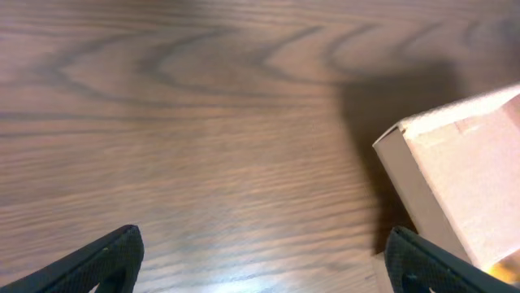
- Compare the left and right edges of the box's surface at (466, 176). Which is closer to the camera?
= left
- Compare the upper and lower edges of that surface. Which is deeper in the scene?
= upper
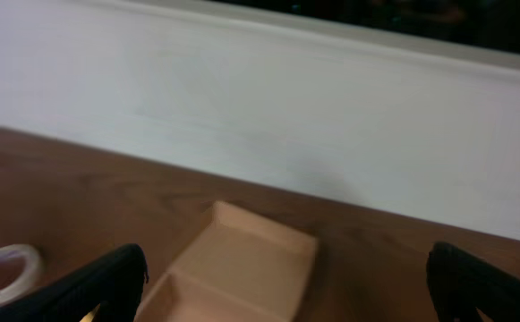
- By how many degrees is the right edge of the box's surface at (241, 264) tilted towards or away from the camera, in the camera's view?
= away by 7 degrees
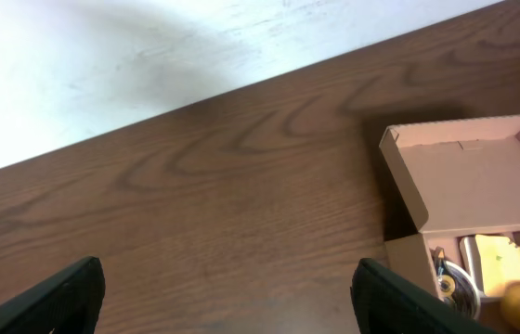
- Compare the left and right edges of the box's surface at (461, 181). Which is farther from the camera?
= right
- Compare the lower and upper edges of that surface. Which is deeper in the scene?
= upper
